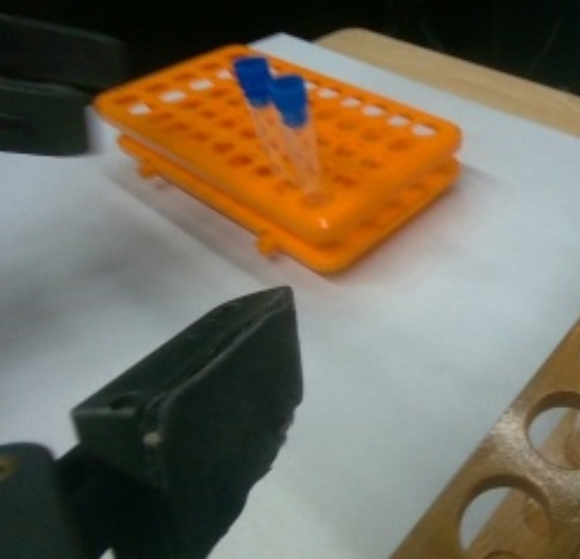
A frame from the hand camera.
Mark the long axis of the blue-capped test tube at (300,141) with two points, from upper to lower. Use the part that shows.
(286,76) and (313,202)

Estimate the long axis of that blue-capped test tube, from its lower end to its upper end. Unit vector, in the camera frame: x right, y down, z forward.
x=-0.19, y=-0.65, z=-0.74

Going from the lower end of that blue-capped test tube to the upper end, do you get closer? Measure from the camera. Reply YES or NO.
YES

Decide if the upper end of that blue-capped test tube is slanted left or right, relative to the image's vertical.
left

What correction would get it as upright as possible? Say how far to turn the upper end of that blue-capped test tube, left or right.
turn it left by 4 degrees

